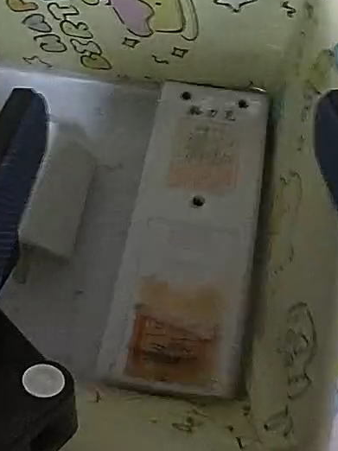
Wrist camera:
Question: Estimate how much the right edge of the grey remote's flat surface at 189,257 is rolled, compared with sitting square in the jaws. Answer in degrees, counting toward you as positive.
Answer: 3

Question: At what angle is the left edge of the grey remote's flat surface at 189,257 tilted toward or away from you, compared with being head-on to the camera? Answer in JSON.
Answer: {"direction": "away", "degrees": 1}

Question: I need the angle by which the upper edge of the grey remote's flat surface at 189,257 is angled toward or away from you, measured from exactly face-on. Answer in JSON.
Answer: {"direction": "away", "degrees": 11}

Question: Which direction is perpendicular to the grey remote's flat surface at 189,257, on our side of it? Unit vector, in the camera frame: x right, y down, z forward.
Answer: [-0.06, -0.25, -0.97]

